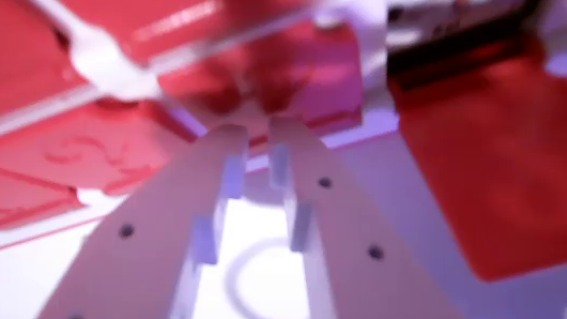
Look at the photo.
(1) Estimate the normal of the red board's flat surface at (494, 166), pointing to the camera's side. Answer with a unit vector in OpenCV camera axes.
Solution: (-0.21, -0.39, -0.90)
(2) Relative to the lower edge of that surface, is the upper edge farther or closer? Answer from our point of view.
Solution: Farther
